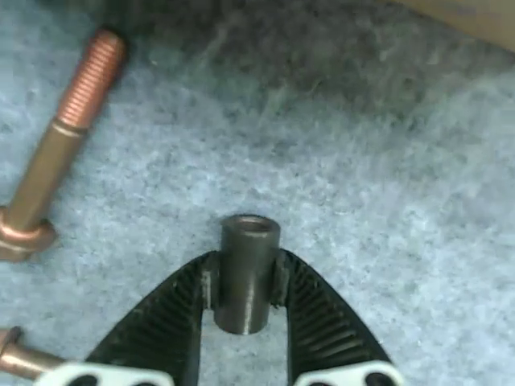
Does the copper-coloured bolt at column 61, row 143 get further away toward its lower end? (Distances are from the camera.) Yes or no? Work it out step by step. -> Ends: lower column 6, row 260; upper column 113, row 33
Axis, upper to lower (right, down, forward): [-0.54, 0.80, 0.27]
Result: yes
